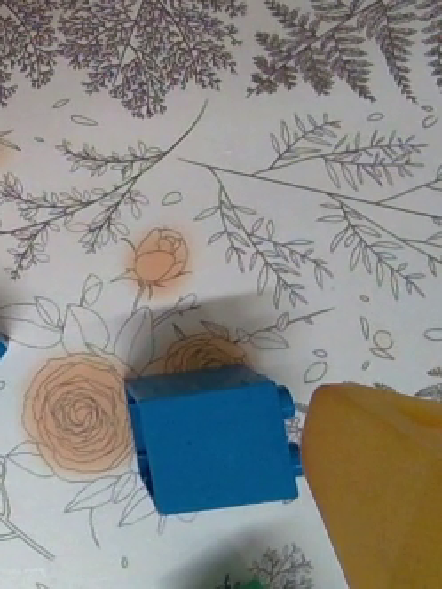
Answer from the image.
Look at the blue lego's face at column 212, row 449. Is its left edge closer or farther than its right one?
closer
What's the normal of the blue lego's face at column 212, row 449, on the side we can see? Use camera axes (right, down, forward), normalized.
(0.25, 0.04, -0.97)
